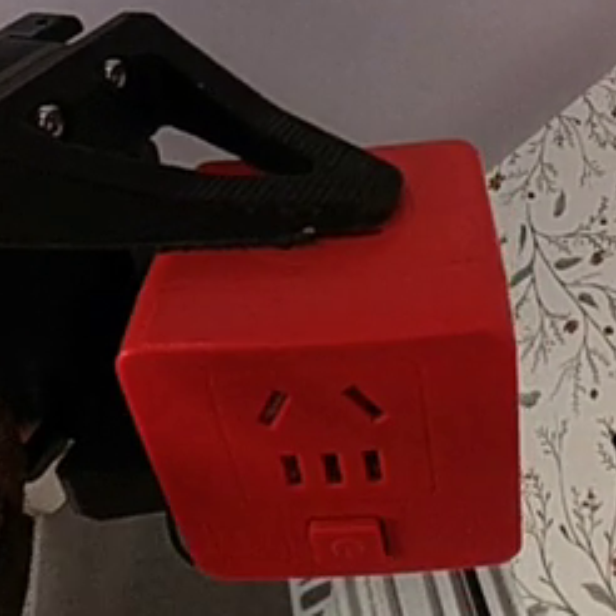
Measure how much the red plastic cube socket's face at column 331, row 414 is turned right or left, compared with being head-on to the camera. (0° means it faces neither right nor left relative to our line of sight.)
Left by 4°.
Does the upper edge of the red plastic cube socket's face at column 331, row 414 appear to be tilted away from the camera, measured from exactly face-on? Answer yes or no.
No.
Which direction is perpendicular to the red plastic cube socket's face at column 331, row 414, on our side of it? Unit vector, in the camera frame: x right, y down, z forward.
x=-0.08, y=0.60, z=-0.80
